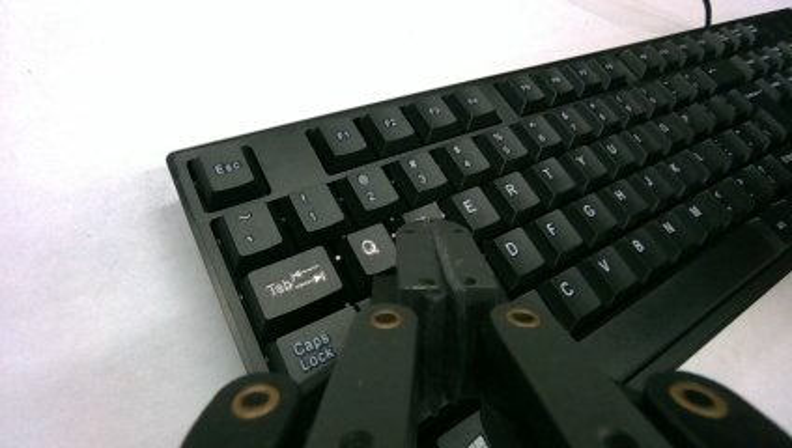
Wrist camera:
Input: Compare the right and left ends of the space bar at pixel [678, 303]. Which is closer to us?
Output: Left
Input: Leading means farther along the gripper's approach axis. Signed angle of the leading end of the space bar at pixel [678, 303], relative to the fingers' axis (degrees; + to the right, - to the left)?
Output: 59
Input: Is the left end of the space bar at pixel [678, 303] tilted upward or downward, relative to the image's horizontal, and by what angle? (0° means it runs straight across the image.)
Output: 38° down
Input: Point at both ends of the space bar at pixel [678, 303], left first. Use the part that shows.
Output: [599, 367] and [771, 230]
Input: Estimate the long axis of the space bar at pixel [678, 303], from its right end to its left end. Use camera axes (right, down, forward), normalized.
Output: (-0.84, 0.34, -0.42)
